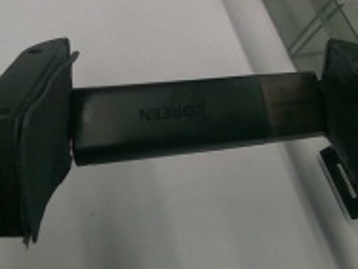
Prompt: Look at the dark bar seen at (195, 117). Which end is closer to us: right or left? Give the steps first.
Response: Ends: right (321, 101); left (72, 132)
Axis, left to right (right, down, forward): (0.98, -0.13, 0.15)
Result: Left.

